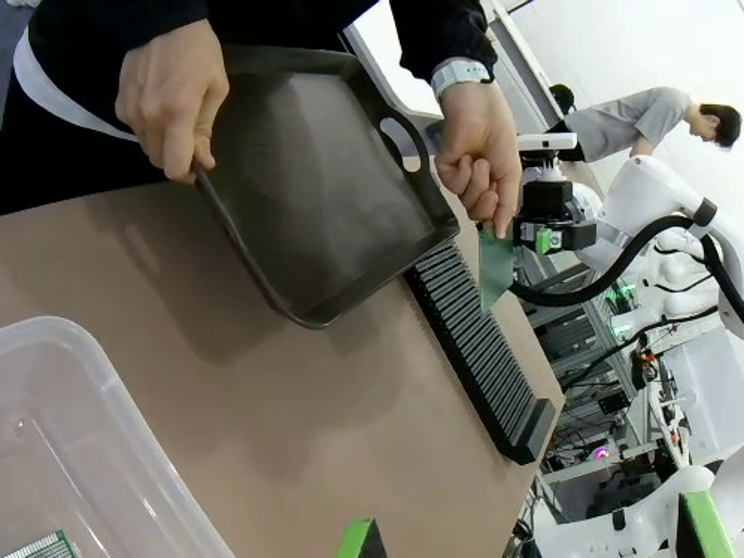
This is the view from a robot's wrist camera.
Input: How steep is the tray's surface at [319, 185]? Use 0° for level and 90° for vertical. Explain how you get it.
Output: Normal (right, down, forward): x=0.72, y=-0.35, z=-0.60
Up: x=0.74, y=-0.42, z=-0.52
Result: 6°.
